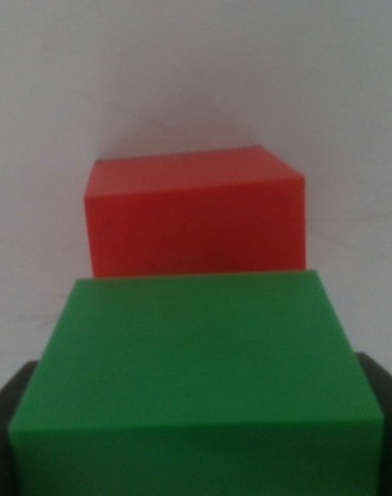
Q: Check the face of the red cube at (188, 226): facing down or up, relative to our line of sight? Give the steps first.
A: Normal (right, down, forward): x=0.15, y=0.35, z=-0.93
Result: Down.
